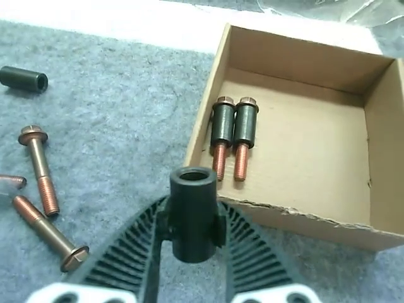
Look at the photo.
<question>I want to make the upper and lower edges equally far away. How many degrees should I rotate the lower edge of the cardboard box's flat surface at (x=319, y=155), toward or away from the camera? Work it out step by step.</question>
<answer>Normal (right, down, forward): [0.04, -0.47, -0.88]
Result: turn it 30° away from the camera</answer>
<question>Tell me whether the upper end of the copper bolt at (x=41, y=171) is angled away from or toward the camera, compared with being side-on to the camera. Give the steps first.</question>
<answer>Ends: upper (x=29, y=125); lower (x=53, y=215)
Axis, lower to upper (right, down, forward): [-0.42, -0.84, 0.34]
Result: away from the camera</answer>
